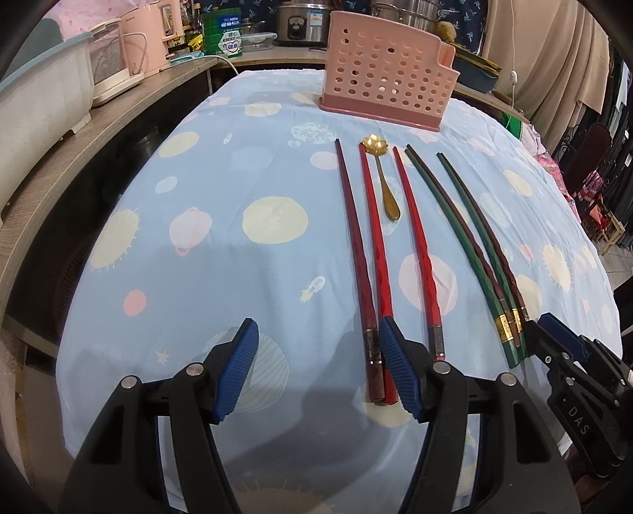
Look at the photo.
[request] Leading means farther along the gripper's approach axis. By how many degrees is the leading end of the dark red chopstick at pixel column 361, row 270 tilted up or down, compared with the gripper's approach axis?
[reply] 41° up.
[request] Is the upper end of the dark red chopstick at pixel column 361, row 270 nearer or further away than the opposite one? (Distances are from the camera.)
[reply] Further away.
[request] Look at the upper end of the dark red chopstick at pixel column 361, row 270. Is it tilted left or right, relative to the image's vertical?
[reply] Left.
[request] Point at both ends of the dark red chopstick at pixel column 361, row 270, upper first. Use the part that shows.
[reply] column 336, row 139 and column 377, row 402
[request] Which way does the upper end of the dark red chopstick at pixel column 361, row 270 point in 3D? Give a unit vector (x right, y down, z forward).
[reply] [-0.04, -0.83, 0.55]
